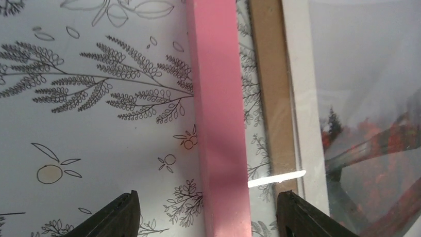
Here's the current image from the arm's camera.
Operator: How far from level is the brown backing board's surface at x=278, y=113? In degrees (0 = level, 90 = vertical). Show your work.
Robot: Normal (right, down, forward): x=0.48, y=0.04, z=-0.88
Up: x=0.51, y=0.03, z=-0.86
Result: 2°
